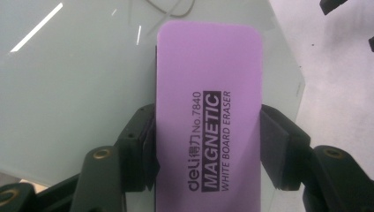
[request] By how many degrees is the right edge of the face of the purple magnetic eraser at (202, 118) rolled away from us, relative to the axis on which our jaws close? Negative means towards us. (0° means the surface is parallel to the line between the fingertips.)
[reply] 6
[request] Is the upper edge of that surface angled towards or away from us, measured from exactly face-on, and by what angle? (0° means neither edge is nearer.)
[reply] 2° away
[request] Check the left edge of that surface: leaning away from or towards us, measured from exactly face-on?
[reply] Towards
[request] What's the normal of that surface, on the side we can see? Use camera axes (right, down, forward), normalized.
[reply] [0.10, -0.10, -0.99]
